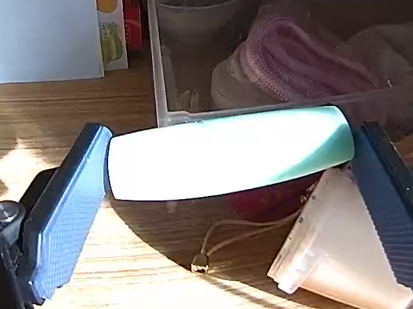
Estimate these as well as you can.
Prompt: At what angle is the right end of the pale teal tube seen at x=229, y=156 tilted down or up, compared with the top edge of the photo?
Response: 10 deg up

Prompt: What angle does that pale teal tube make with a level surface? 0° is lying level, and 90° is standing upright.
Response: 7 deg

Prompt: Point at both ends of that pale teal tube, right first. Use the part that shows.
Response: x=351, y=131 and x=107, y=173

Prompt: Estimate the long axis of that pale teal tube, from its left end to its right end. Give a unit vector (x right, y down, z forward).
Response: [0.99, -0.16, -0.01]

